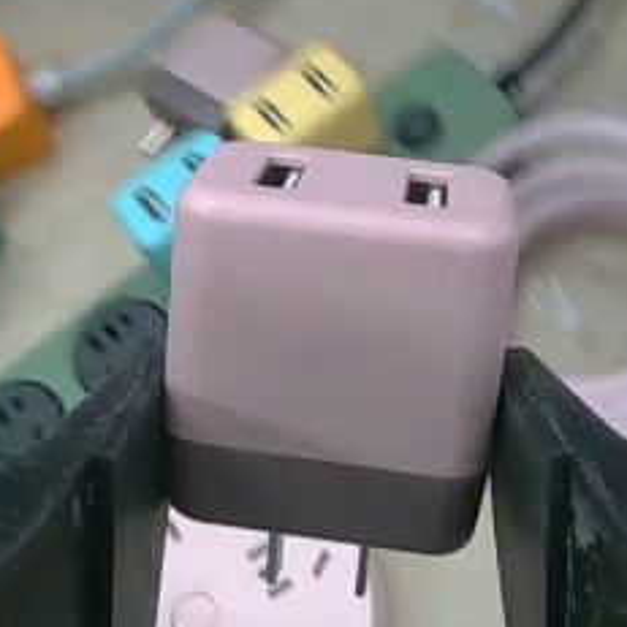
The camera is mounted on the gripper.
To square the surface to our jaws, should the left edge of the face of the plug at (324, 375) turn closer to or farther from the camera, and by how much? turn it 5° closer to the camera
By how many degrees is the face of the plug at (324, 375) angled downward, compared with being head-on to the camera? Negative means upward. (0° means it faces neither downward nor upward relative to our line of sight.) 26
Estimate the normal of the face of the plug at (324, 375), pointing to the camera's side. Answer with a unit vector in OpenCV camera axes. (-0.12, 0.38, -0.92)
